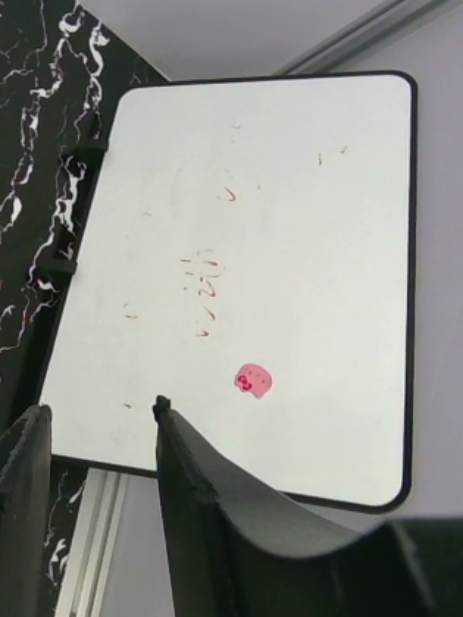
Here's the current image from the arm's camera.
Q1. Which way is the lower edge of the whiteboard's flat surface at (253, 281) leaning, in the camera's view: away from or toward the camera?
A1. Toward

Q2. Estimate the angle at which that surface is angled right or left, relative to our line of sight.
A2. 4° left

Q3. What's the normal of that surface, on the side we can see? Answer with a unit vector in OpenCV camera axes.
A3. (-0.09, -0.45, -0.89)

